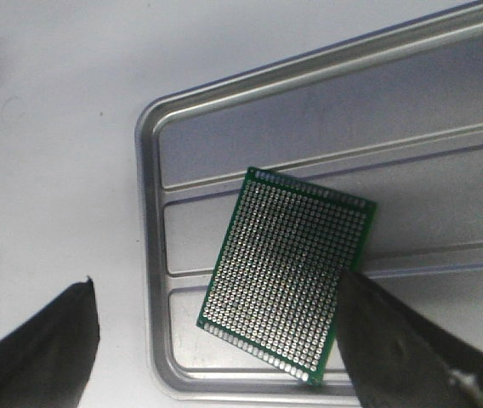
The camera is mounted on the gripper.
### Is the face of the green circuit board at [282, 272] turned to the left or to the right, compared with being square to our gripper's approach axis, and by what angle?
to the left by 28°

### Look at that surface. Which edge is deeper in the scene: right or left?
the left edge

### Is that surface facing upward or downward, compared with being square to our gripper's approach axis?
upward

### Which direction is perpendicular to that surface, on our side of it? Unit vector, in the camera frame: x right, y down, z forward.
(-0.36, -0.12, -0.93)

